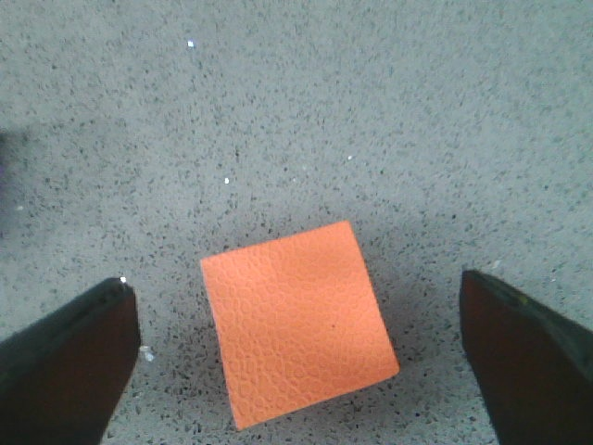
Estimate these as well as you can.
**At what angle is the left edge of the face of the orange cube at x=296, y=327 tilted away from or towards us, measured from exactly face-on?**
3 deg towards

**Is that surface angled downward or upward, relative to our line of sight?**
up

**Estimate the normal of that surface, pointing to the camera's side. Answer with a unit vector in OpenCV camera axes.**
(0.05, -0.39, -0.92)

